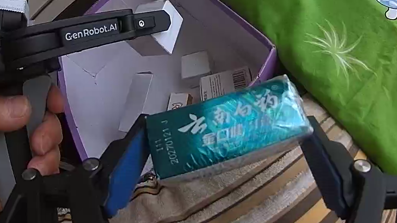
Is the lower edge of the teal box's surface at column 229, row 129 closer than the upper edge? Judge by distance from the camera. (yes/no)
Yes.
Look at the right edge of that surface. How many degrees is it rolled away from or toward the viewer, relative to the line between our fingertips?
5° toward.
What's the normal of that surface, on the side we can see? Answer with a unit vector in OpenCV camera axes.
(-0.18, -0.35, -0.92)
